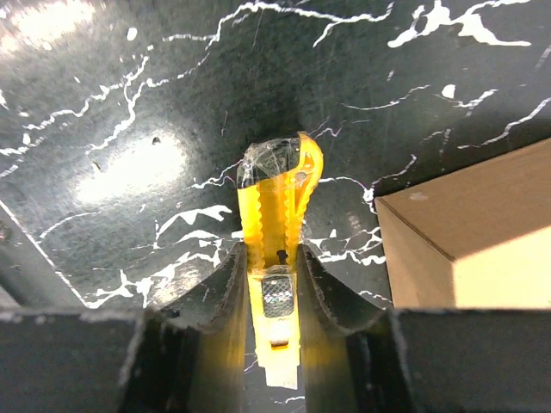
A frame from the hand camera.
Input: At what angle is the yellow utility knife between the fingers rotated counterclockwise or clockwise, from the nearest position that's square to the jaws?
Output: Clockwise by 1 deg.
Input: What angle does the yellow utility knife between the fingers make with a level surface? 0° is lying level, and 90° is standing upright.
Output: 5 deg.
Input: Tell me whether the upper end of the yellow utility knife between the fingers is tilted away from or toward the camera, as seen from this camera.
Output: Toward.
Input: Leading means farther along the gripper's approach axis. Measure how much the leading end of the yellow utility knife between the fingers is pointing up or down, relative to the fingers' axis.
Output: Up by 69 deg.
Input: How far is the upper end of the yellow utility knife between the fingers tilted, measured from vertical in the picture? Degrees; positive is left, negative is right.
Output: 0
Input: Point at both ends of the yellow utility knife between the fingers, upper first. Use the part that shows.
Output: x=275, y=131 and x=274, y=387
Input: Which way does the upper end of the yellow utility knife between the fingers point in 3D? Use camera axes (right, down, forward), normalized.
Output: x=0.00, y=-0.89, z=-0.47
